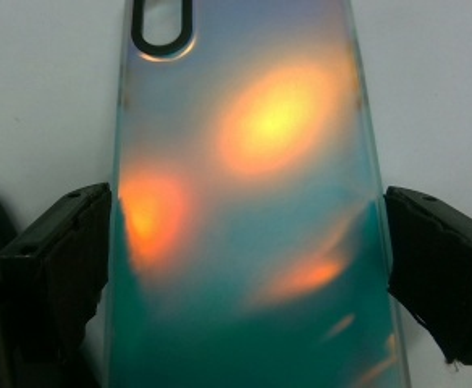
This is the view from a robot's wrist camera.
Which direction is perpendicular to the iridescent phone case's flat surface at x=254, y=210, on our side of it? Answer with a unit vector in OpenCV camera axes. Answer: [0.00, -0.23, -0.97]
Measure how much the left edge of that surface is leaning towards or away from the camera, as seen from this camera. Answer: Towards by 3 degrees
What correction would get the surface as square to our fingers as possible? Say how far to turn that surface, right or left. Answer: Turn it right by 4 degrees
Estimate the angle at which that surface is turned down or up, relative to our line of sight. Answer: Up by 10 degrees
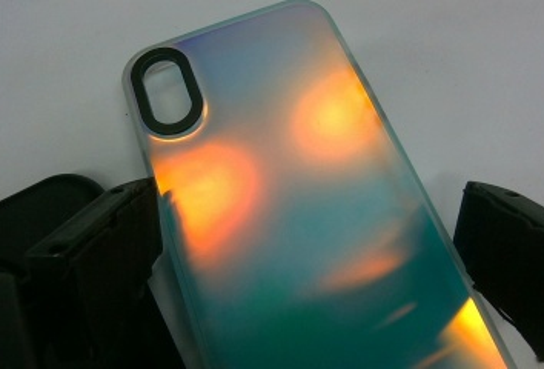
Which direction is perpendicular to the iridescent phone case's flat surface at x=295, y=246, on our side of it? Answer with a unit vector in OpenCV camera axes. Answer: [0.01, -0.32, -0.95]
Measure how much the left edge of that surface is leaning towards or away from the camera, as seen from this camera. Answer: Towards by 4 degrees
